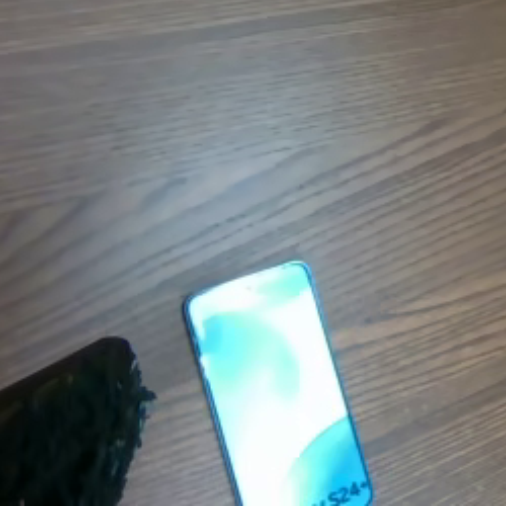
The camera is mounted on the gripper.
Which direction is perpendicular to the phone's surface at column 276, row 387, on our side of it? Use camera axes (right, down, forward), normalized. [0.14, -0.04, -0.99]
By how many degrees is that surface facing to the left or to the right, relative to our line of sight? 10° to the right
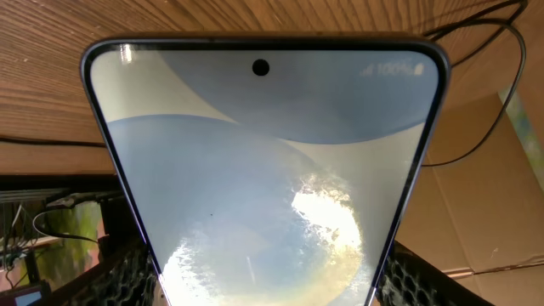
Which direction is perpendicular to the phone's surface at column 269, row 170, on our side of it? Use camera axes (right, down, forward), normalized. [-0.02, 0.51, -0.86]
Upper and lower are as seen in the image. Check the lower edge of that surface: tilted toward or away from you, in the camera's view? away from me
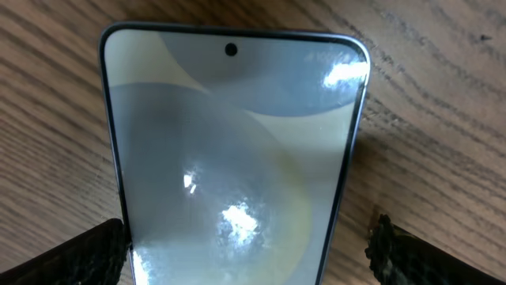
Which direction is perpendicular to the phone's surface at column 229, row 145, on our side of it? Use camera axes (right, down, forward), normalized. [-0.02, 0.33, -0.94]
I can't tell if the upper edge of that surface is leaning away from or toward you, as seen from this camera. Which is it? toward me
